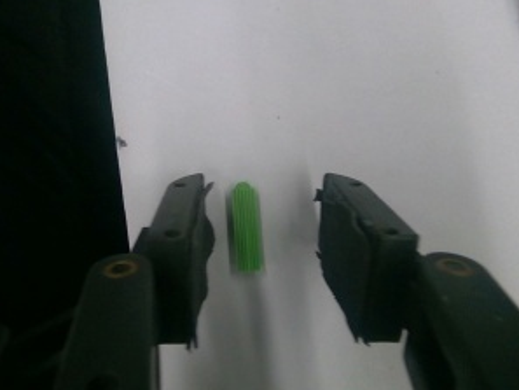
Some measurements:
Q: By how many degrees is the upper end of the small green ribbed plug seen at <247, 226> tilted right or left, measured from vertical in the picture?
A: Left by 5 degrees
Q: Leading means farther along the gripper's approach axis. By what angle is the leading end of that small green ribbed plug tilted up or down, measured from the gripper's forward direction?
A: Up by 67 degrees
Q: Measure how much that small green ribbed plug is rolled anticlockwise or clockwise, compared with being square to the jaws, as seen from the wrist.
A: Anticlockwise by 6 degrees
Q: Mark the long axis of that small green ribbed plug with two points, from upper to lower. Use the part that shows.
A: <243, 182> and <251, 272>
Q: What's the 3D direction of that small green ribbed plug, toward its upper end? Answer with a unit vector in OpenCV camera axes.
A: [-0.09, -1.00, 0.04]
